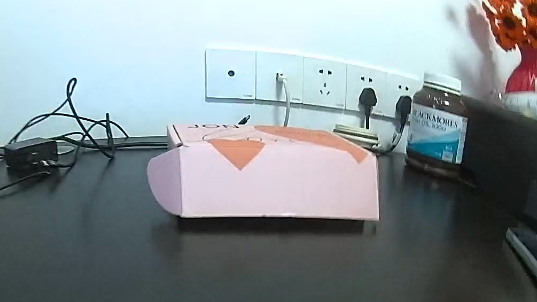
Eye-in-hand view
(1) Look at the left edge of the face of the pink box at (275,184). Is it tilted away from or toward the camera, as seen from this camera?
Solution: toward
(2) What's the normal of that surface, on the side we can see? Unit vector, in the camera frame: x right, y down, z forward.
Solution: [0.29, -0.14, -0.94]
